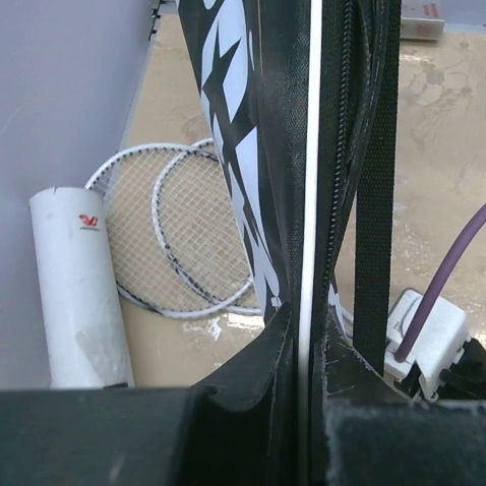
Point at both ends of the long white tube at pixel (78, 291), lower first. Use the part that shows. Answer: (94, 396) and (63, 187)
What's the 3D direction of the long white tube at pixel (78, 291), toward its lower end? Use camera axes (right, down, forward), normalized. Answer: [0.24, 0.92, -0.32]
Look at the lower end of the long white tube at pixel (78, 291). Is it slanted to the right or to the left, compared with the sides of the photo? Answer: Right
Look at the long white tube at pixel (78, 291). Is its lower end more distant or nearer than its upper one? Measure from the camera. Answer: Nearer
